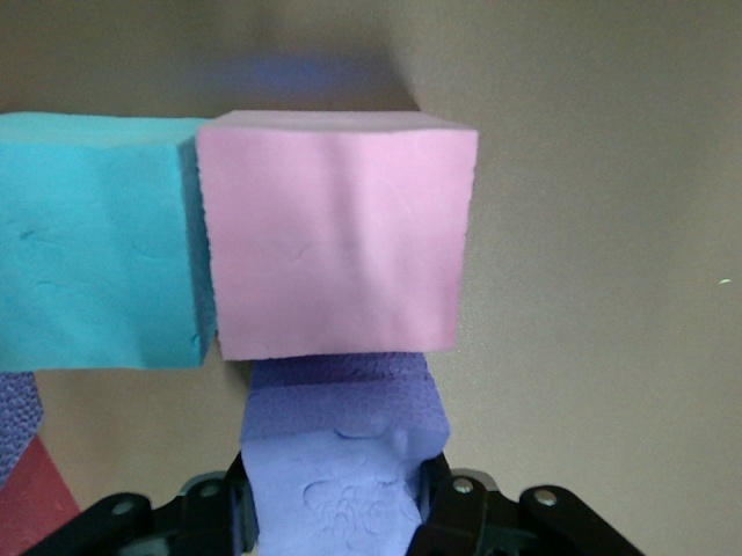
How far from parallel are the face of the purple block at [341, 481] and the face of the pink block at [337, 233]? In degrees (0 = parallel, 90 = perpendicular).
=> 5°
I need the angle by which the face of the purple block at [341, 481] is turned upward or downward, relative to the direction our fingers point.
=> 12° down
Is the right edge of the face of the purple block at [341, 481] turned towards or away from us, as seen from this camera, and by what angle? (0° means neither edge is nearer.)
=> 6° away
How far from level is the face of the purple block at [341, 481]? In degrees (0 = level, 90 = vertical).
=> 5°
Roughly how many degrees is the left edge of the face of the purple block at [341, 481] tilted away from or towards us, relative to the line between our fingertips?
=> 7° towards
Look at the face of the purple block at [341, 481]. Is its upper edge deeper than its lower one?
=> no
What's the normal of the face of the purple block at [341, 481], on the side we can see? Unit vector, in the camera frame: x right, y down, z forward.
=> [0.13, 0.32, -0.94]
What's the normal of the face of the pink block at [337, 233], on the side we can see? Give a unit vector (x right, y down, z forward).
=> [0.12, 0.39, -0.91]
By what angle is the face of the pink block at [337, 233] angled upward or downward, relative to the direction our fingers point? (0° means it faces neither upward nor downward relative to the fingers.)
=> 17° down
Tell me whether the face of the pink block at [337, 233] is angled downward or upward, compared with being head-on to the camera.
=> down
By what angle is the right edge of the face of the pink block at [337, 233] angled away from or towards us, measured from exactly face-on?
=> 3° away
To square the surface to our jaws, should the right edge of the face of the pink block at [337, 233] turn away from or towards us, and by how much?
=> turn it 6° towards us
